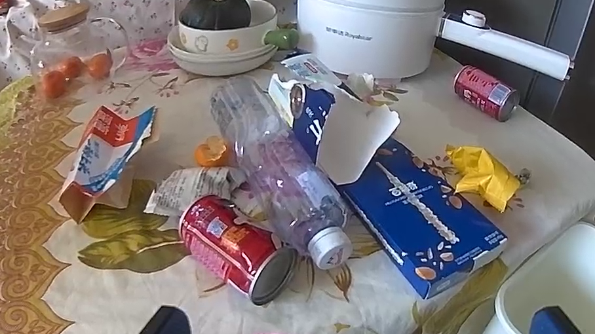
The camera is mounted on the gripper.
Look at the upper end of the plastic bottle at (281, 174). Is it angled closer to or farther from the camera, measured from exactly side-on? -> Farther.
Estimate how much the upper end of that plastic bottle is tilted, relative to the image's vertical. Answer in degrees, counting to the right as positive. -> -31
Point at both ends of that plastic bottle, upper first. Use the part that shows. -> (227, 80) and (337, 266)
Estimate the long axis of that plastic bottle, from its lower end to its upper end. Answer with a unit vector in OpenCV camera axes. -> x=-0.43, y=-0.67, z=0.60
